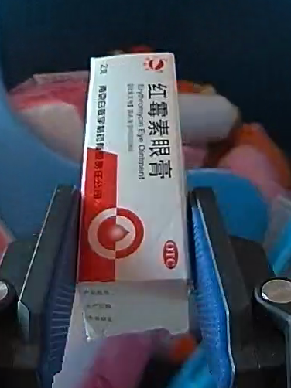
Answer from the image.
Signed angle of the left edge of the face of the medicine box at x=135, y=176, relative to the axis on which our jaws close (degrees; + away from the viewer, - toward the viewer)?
3

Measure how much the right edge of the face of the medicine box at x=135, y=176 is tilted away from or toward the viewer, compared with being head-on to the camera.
Toward by 4°.

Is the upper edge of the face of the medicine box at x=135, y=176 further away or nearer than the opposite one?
Further away.

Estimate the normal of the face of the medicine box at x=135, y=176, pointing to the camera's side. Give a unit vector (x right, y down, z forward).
[-0.04, -0.39, -0.92]

